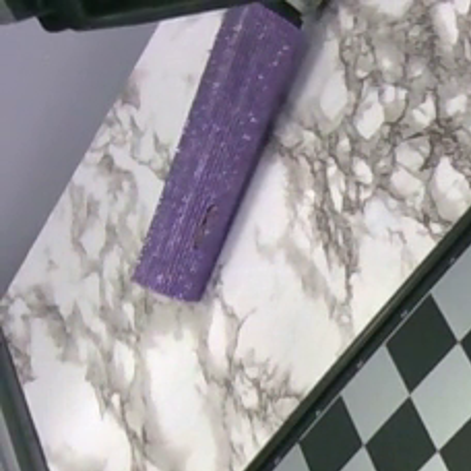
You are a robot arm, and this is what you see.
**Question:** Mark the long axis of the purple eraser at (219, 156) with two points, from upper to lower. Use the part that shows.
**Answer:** (274, 11) and (166, 295)

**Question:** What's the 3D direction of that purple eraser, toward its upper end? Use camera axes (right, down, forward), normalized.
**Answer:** (0.38, -0.92, -0.07)

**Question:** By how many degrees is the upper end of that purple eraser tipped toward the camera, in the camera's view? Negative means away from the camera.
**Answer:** 0

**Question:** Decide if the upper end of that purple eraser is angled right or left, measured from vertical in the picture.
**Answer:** right

